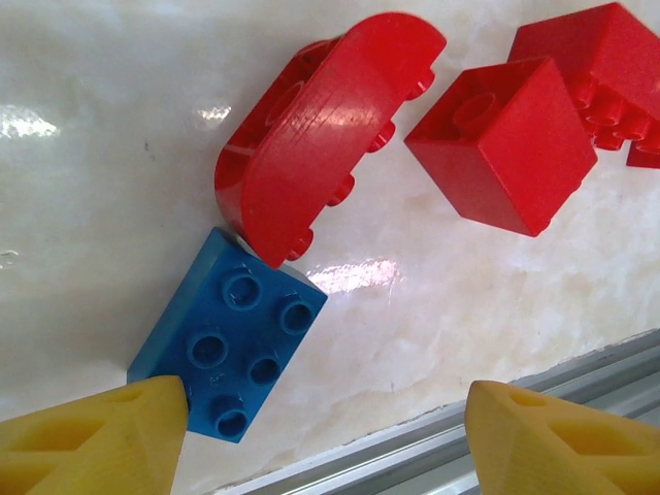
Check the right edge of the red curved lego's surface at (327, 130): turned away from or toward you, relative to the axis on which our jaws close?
Away from me
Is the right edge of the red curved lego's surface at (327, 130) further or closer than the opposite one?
Further
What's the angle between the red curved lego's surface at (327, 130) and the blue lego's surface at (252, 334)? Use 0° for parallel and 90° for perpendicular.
4 degrees
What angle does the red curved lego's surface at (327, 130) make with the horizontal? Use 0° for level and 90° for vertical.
1 degree
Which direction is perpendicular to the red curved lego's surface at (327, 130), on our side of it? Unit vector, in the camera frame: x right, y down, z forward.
[0.41, 0.28, -0.87]
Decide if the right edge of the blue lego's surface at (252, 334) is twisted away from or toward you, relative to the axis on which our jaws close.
Away from me
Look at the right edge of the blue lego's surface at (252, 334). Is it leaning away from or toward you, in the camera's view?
Away from me
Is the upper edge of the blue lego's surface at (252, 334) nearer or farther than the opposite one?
Nearer
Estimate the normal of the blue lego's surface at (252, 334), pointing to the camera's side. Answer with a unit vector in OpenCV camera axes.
[0.36, 0.25, -0.90]
